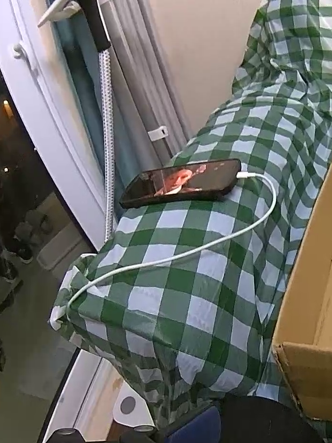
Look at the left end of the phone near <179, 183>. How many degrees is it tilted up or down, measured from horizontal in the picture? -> 8 degrees down.
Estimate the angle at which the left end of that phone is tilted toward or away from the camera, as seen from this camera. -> 25 degrees away from the camera.
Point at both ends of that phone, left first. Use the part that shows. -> <118, 194> and <241, 176>
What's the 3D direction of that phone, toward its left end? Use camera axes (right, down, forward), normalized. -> x=-0.89, y=0.08, z=0.44
